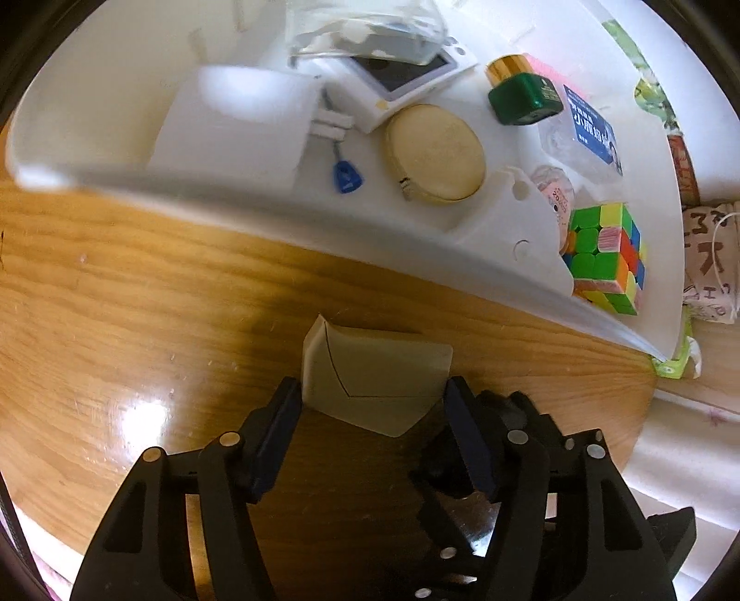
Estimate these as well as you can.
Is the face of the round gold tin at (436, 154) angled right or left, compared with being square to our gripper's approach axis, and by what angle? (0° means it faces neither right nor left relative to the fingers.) 13 deg right
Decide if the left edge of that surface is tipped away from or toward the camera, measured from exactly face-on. toward the camera
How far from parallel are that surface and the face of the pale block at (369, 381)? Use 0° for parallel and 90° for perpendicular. 7 deg
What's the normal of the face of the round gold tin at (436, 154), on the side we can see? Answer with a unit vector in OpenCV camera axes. x=0.24, y=0.12, z=-0.96
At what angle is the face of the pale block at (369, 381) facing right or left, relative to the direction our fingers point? 10 deg right
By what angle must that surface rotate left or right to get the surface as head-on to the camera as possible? turn it 12 deg left
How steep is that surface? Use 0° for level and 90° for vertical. 10 deg
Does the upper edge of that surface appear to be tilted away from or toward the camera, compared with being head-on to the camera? toward the camera
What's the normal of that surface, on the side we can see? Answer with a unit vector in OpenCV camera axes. x=0.18, y=0.22, z=-0.96
